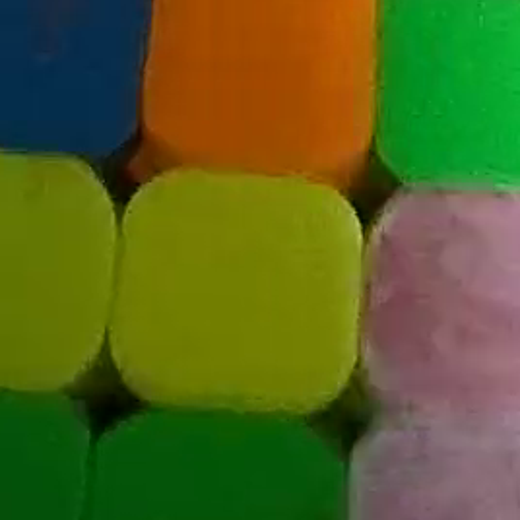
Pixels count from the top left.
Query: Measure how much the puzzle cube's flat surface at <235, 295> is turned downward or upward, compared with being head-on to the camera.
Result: Up by 10 degrees
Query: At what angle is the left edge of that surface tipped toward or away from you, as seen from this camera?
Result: Away by 1 degree
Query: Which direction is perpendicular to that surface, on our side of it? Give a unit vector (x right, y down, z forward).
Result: (0.00, -0.20, -0.98)
